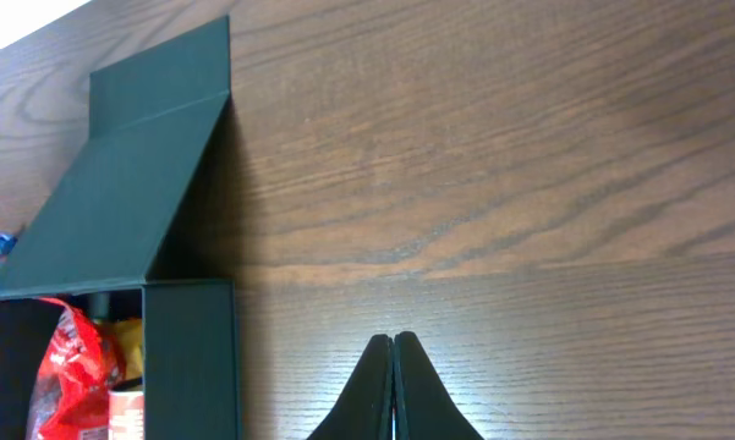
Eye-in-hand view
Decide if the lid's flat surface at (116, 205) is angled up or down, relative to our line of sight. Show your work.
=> Normal (right, down, forward): [-0.42, -0.51, -0.75]
Result: Up
